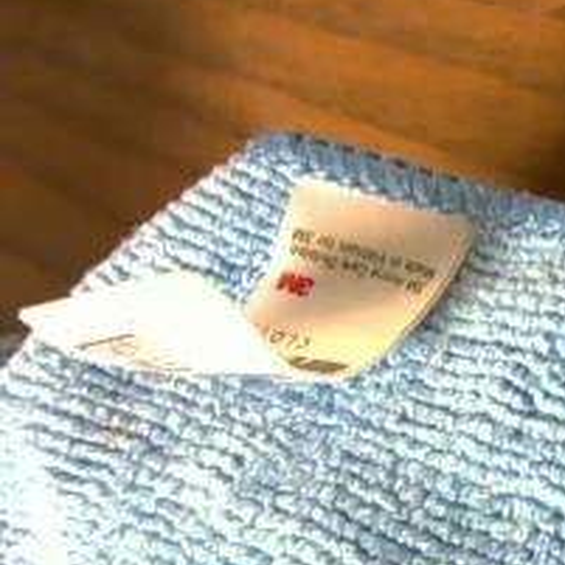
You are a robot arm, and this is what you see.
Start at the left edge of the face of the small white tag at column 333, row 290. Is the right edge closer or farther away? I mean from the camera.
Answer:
closer
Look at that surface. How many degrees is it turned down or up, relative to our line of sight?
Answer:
29 deg up
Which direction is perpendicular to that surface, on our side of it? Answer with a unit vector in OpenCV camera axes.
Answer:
x=-0.51, y=-0.43, z=-0.75
